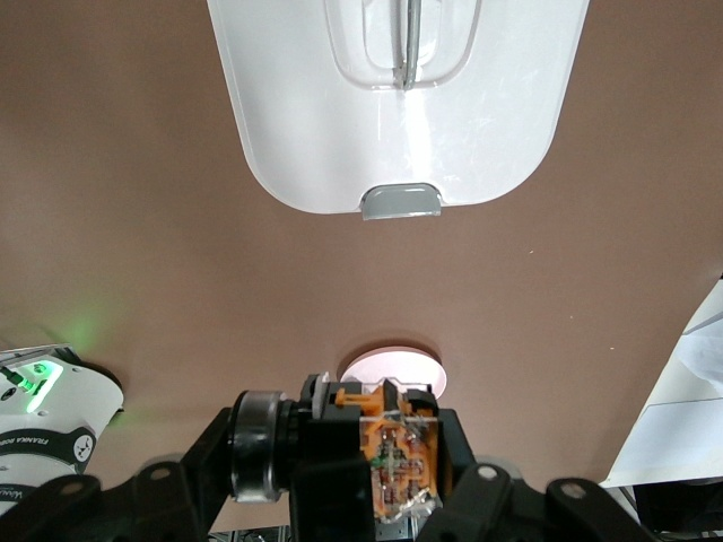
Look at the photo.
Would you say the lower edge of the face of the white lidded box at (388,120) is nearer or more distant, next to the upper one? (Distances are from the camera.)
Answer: More distant.
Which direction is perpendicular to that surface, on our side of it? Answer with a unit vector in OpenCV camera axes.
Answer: x=0.06, y=0.63, z=-0.78
